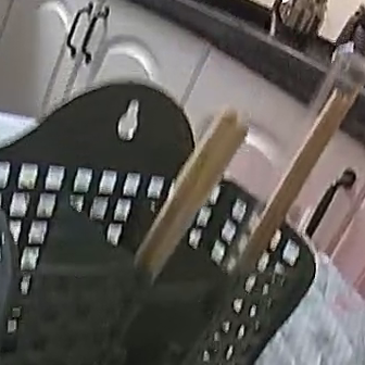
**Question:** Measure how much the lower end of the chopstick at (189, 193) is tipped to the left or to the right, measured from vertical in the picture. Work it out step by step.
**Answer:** Ends: lower (141, 275); upper (238, 113)
Result: 31° left

